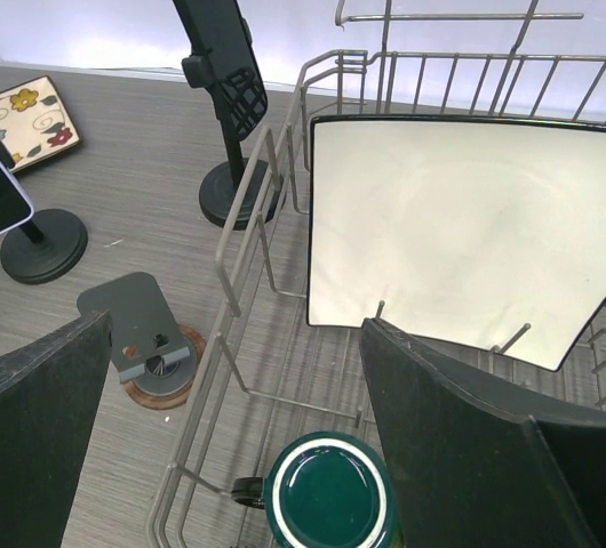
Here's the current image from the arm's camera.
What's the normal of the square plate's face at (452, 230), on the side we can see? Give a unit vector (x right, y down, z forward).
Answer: (-0.19, 0.74, -0.65)
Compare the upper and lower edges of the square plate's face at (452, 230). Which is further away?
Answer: lower
